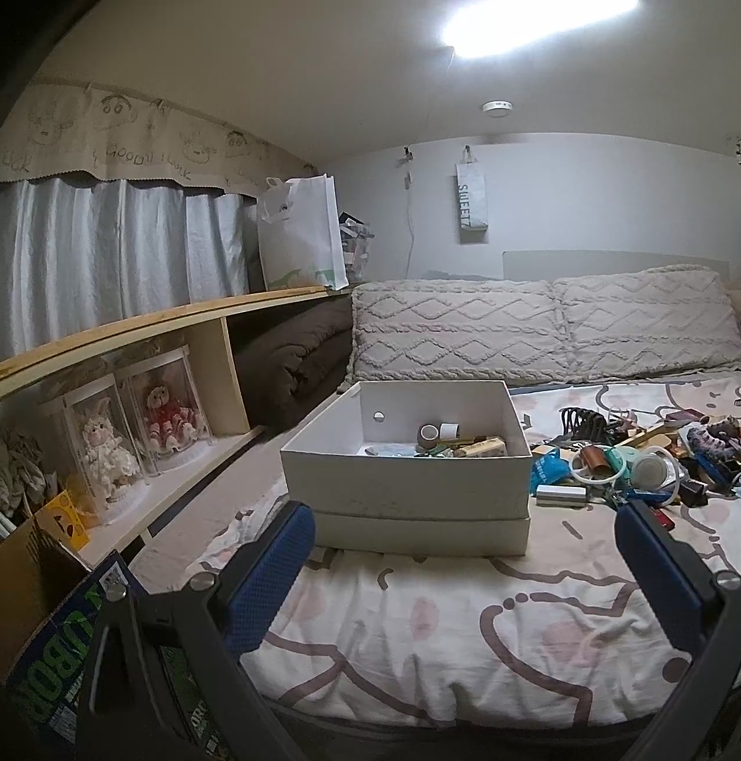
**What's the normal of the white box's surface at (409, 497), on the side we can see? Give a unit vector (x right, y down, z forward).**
x=-0.27, y=0.19, z=-0.94

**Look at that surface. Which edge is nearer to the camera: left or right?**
right

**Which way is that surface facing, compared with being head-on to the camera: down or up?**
down

